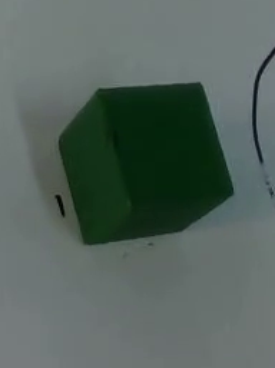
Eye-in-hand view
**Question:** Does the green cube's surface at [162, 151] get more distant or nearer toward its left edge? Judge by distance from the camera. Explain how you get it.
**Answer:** Normal (right, down, forward): [0.40, -0.33, -0.85]
Result: nearer

